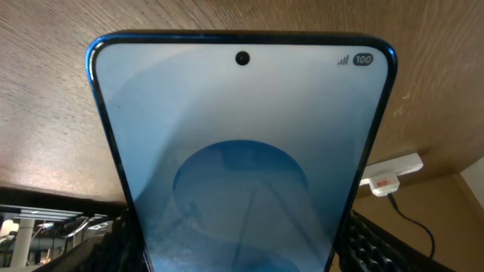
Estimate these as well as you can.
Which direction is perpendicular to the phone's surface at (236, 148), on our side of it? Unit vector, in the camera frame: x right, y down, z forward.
(0.01, 0.49, -0.87)
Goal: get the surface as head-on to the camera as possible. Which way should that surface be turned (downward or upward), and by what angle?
Turn it upward by 32°
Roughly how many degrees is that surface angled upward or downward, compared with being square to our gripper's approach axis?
Downward by 3°
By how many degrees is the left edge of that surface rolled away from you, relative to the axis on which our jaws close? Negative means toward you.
-1
